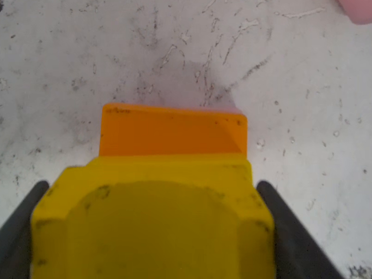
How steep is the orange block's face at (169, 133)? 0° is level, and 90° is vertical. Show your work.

Normal (right, down, forward): [0.02, 0.19, -0.98]
Up: [0.02, 0.20, -0.98]
Result: 1°.

